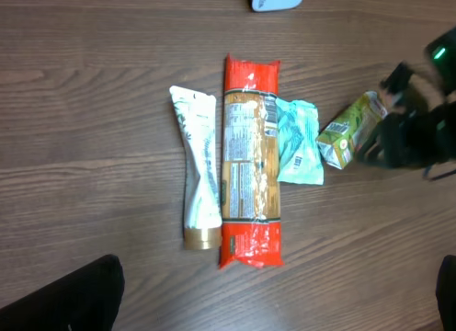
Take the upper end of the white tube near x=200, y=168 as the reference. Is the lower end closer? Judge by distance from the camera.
yes
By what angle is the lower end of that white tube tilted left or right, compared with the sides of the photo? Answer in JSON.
{"direction": "right", "degrees": 3}
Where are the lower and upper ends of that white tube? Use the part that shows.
x=205, y=249 and x=197, y=86
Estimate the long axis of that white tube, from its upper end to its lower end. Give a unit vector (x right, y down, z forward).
x=0.06, y=0.99, z=-0.16
